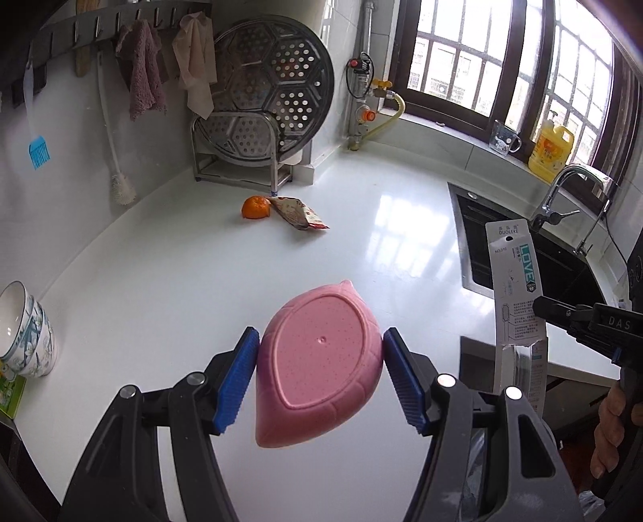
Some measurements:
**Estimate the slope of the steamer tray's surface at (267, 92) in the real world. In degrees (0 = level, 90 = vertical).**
83 degrees

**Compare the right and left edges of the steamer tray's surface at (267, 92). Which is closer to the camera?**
The right edge

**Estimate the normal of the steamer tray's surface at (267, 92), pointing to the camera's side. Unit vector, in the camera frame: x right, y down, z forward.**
x=-0.27, y=0.56, z=-0.78

